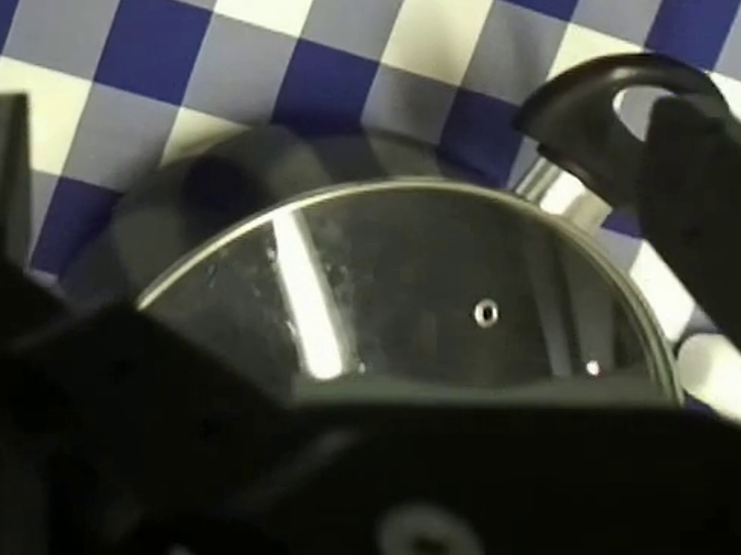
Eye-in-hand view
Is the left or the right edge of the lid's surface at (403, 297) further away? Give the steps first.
Normal (right, down, forward): x=0.33, y=0.37, z=-0.87
Result: Right
